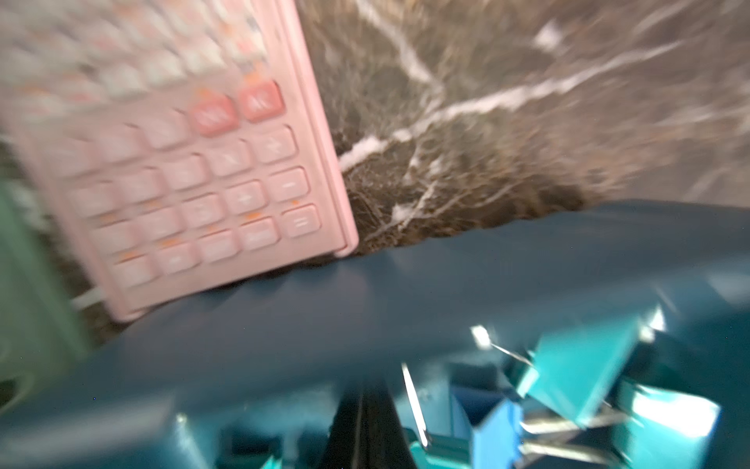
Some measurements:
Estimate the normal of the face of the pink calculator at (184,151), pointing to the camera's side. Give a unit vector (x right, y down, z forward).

[0.13, 0.28, -0.95]

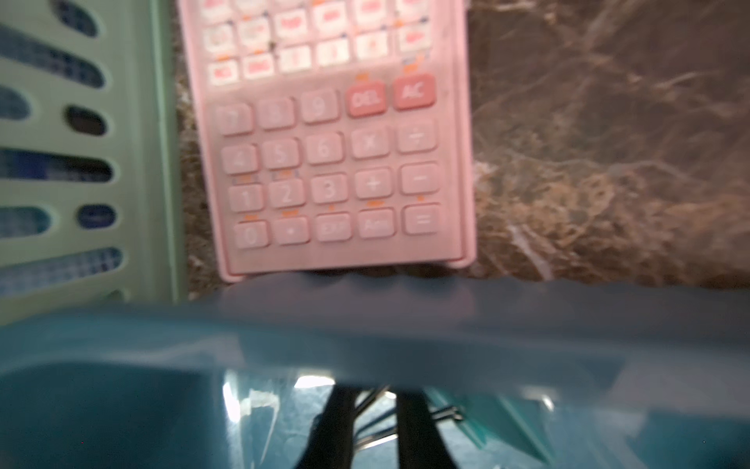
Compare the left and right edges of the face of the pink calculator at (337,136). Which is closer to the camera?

The right edge

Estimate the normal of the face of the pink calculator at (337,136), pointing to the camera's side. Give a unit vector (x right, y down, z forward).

[-0.10, 0.12, -0.99]

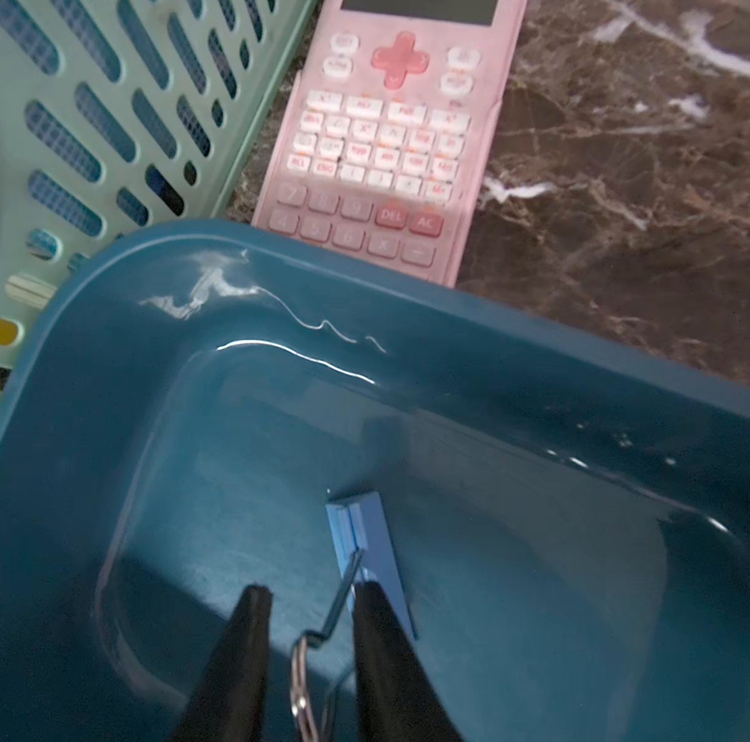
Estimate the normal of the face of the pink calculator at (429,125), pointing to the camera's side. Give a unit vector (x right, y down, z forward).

[0.01, -0.18, -0.98]

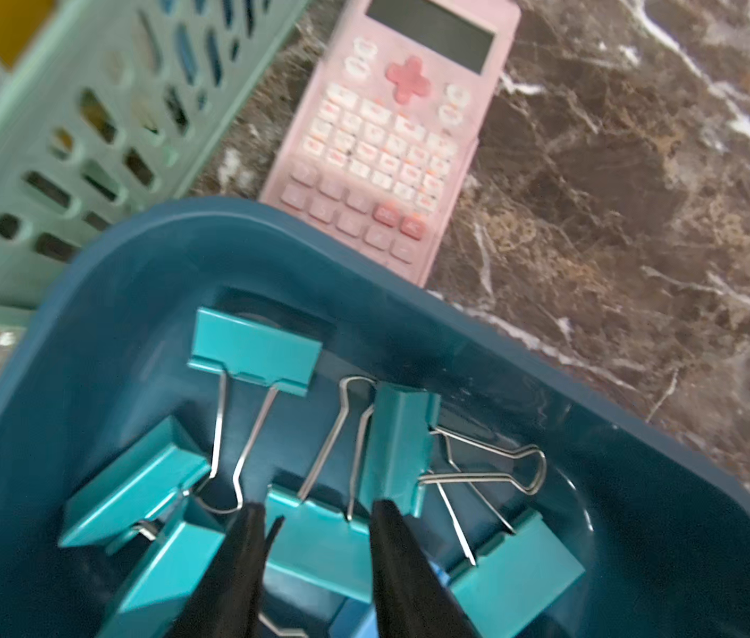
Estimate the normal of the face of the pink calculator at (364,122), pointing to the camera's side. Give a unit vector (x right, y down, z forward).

[0.28, -0.08, -0.96]

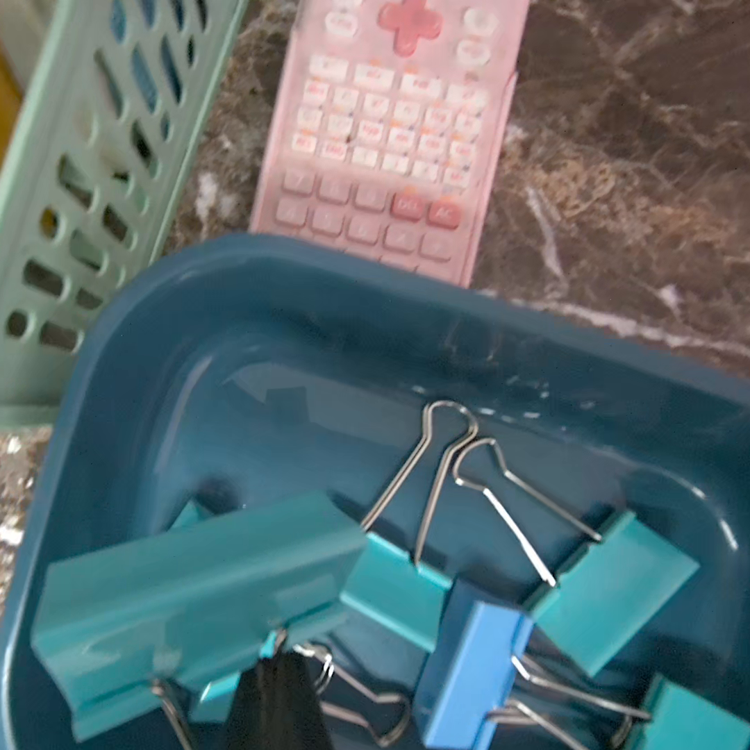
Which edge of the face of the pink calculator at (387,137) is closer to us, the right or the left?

The left edge

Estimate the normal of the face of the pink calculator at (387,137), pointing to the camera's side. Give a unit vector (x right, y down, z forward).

[0.19, -0.06, -0.98]

